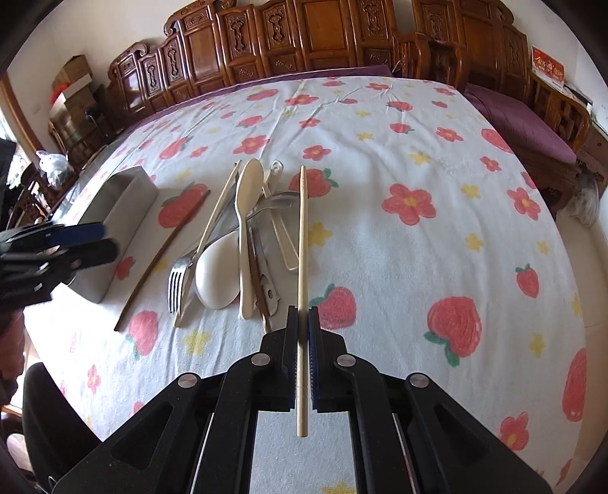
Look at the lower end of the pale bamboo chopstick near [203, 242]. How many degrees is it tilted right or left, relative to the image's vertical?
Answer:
22 deg left
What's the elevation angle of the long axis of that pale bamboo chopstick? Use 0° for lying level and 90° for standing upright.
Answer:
0 deg
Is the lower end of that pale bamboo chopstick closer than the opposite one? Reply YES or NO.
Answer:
YES
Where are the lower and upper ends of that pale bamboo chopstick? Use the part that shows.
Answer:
[174, 327] and [240, 160]
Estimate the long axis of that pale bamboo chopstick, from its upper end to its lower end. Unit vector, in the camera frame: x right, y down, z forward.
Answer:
[-0.12, 0.83, -0.55]
